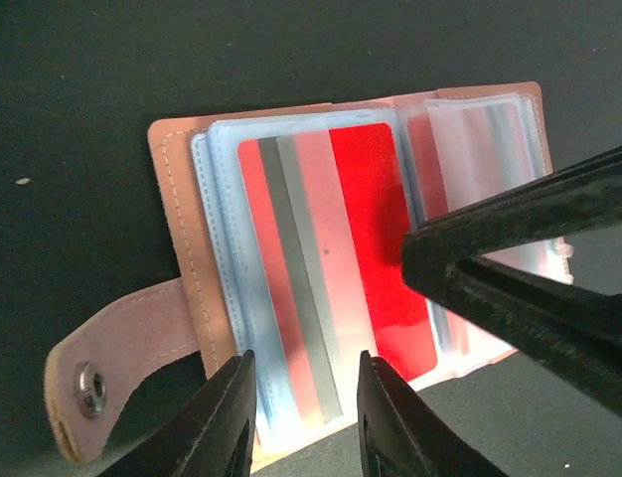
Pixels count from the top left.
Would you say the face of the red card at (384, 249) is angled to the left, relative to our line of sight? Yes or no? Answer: no
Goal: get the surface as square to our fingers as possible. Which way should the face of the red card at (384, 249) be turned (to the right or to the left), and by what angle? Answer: turn it 25° to the left
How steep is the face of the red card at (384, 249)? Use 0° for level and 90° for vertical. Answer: 1°
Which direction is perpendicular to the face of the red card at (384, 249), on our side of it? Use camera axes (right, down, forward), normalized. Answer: [0.39, -0.03, -0.92]
